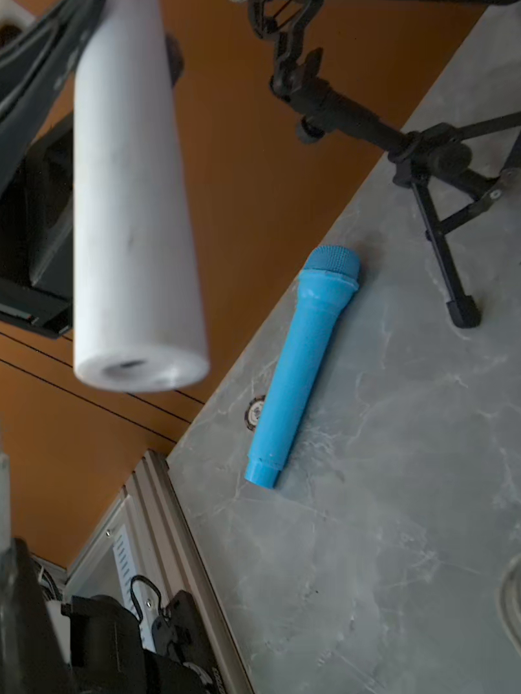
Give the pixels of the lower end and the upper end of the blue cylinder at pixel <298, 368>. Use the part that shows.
<256, 484> and <341, 246>
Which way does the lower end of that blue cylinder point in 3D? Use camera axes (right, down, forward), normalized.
x=-0.32, y=0.94, z=-0.12
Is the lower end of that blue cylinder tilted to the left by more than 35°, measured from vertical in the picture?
nope
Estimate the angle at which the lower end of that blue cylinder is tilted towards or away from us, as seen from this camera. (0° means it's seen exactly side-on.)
towards by 6°
